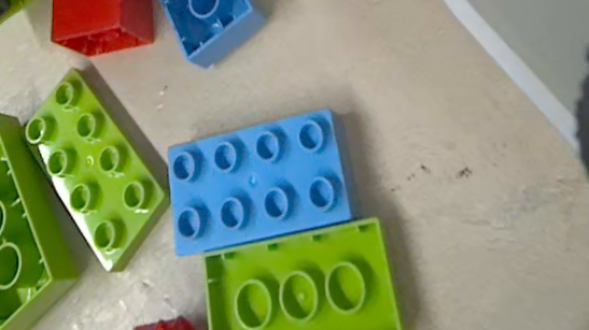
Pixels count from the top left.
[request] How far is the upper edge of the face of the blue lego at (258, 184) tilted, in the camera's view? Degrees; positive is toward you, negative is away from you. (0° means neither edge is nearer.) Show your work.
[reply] Normal (right, down, forward): [-0.28, -0.10, -0.96]
Result: -5
